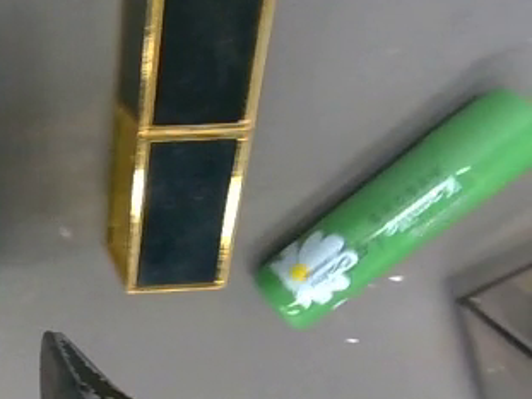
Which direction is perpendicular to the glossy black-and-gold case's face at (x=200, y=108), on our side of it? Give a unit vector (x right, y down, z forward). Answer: [0.38, 0.41, -0.83]
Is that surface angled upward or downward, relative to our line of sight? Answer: Downward.
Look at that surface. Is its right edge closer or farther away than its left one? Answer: Farther away.
